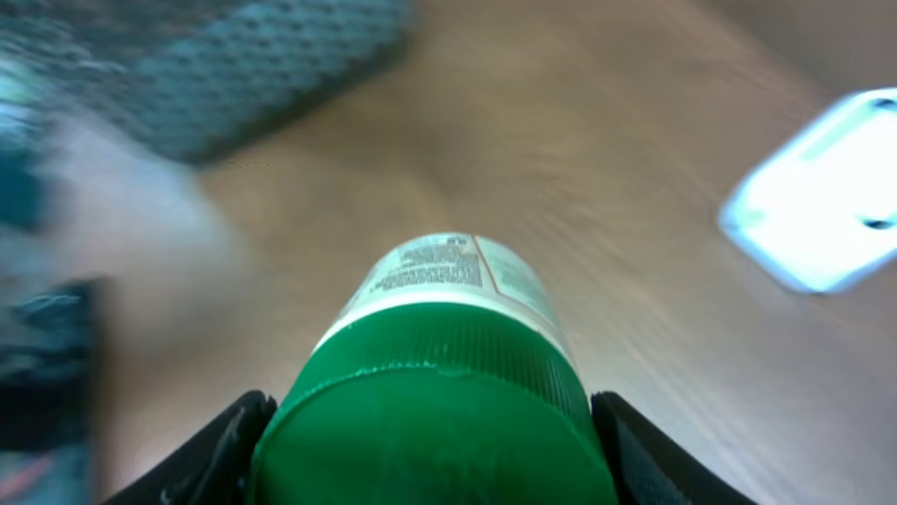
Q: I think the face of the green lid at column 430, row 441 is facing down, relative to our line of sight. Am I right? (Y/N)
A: Y
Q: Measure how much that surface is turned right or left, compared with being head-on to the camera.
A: 6 deg left.
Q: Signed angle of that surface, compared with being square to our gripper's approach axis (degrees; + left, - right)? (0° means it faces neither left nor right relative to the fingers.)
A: 3
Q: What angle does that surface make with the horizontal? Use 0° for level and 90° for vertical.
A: 41 deg.
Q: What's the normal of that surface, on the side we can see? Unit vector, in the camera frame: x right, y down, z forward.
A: [-0.05, 0.21, -0.98]
